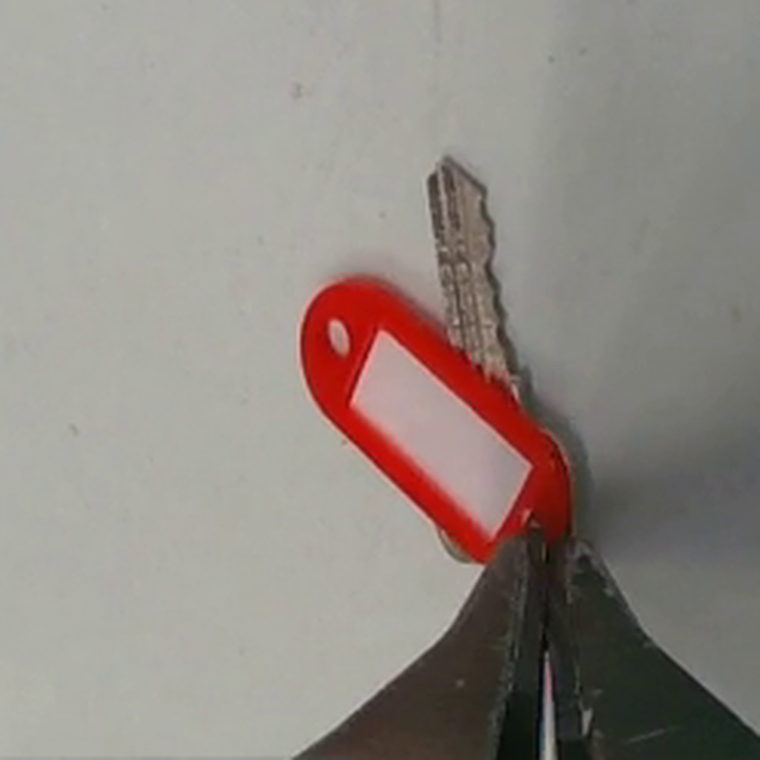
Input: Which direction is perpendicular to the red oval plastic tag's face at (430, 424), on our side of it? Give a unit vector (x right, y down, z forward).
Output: (-0.65, 0.19, -0.73)
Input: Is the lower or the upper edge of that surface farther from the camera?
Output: lower
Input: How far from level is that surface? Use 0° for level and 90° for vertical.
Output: 3°
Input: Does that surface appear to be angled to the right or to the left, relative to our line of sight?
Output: left
